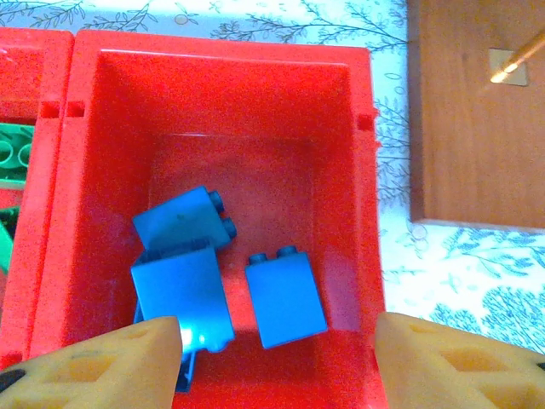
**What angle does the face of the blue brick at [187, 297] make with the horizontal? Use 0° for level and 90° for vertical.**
3°

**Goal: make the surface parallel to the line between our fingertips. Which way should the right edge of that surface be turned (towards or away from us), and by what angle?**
Turn it 6° towards us

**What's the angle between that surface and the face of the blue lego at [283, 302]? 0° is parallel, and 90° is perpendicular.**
4°

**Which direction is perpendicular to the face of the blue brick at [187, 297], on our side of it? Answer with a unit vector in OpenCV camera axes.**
[0.10, -0.16, -0.98]

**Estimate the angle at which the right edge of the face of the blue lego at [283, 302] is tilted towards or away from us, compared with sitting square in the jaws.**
3° away from us

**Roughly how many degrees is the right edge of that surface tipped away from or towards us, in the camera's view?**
5° away from us

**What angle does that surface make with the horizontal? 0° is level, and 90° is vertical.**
2°

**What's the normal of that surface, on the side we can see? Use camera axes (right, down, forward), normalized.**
[0.05, -0.20, -0.98]

